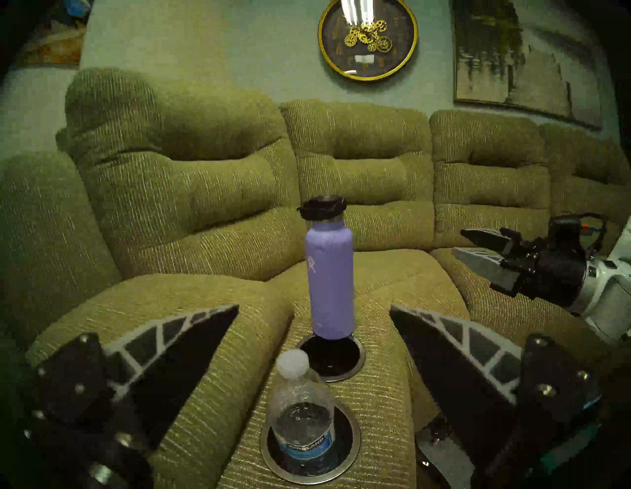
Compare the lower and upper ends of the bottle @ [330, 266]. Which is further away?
Lower.
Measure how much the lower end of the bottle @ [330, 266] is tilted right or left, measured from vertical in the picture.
4 degrees right.
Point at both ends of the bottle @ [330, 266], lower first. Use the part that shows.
[334, 339] and [325, 195]
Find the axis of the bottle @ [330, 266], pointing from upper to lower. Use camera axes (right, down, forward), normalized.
[0.08, 0.95, 0.29]
